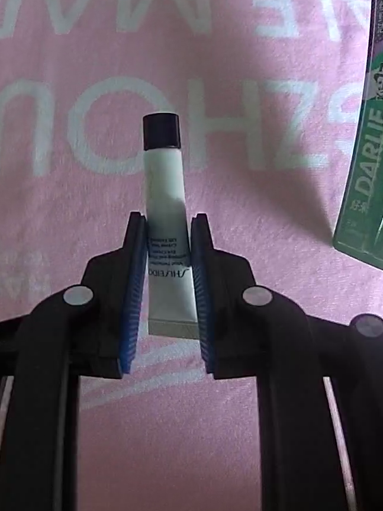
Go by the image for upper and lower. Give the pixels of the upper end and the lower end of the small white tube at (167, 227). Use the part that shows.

(160, 113) and (175, 340)

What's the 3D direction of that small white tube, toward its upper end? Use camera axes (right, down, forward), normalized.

x=-0.06, y=-0.96, z=-0.27

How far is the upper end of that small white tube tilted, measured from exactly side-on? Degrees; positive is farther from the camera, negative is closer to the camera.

-12

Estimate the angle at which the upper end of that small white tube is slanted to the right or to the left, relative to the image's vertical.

To the left by 4°

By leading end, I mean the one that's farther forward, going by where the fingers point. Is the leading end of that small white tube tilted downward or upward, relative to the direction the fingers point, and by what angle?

Upward by 72°

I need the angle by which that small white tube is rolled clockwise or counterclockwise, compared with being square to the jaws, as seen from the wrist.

Counterclockwise by 4°

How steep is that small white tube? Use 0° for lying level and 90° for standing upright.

13°

